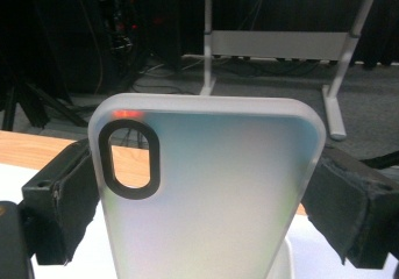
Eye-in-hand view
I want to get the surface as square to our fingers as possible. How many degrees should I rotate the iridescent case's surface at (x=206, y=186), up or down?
turn it 12° up
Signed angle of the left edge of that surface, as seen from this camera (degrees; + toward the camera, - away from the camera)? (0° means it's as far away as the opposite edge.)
7
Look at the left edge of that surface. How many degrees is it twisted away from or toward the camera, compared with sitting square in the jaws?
1° away
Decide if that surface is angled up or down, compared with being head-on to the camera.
down
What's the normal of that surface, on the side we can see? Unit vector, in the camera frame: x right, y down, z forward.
(0.07, 0.50, -0.86)
